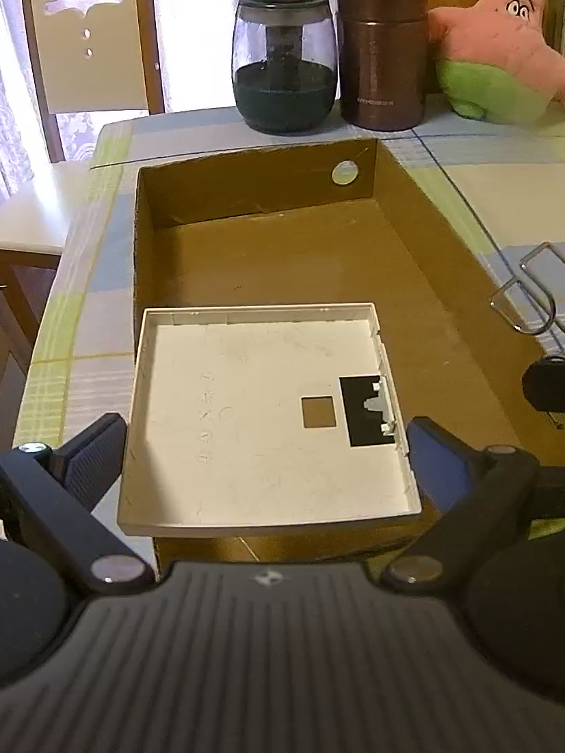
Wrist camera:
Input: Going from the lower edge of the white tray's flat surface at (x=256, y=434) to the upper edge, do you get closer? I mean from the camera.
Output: no
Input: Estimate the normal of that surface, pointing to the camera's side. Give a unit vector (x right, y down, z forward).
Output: [0.01, -0.57, -0.82]
